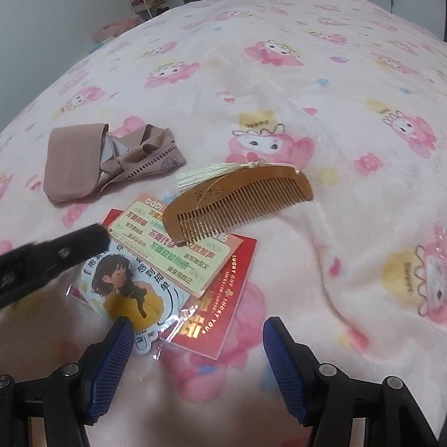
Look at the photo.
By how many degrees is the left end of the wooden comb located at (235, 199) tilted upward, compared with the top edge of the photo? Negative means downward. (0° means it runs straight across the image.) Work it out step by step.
Ends: left (164, 226); right (306, 175)
Result: -20
